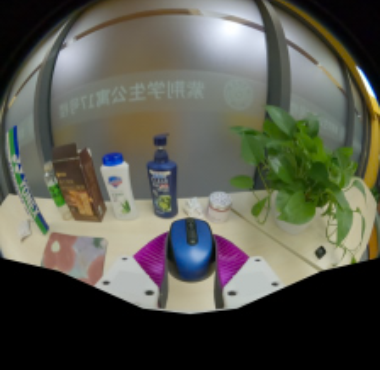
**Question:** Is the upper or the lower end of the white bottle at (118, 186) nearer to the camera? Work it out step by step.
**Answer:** Ends: upper (111, 153); lower (128, 220)
Axis, lower to upper (right, down, forward): x=-0.01, y=-0.86, z=-0.50
Result: The upper end.

